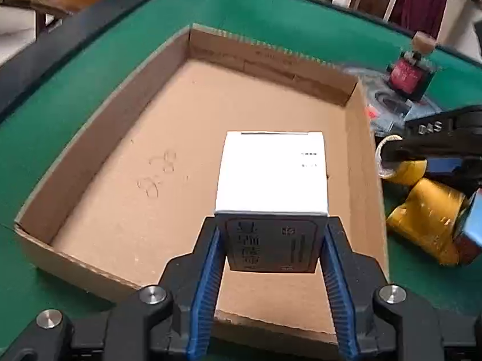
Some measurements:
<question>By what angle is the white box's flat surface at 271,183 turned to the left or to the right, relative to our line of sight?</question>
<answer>0 degrees</answer>
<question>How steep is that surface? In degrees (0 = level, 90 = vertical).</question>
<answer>18 degrees</answer>
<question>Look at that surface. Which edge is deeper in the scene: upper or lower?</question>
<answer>the upper edge</answer>
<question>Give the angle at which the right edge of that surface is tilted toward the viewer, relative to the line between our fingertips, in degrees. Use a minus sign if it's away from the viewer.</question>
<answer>1</answer>
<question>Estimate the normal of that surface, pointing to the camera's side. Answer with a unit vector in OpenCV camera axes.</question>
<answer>(-0.07, -0.58, -0.81)</answer>
